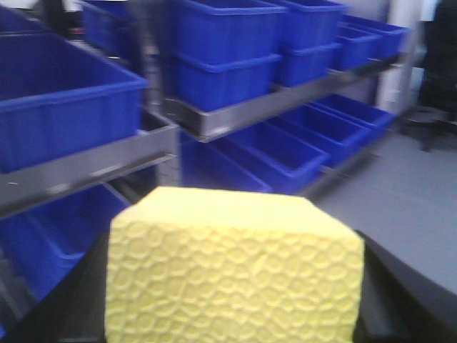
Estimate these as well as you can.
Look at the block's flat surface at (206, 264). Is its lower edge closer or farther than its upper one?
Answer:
Farther
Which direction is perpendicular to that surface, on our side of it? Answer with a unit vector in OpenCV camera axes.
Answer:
[0.09, 0.17, -0.98]
